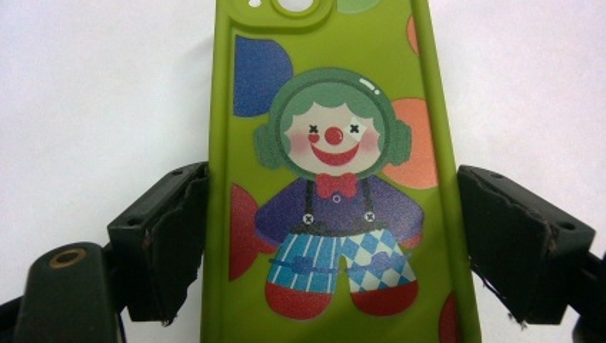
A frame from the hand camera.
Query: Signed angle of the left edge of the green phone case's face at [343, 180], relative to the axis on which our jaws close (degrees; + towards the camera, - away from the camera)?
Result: 2
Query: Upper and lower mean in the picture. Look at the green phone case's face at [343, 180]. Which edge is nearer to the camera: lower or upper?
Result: Lower.
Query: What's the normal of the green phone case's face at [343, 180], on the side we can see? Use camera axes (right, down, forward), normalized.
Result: [0.03, -0.24, -0.97]
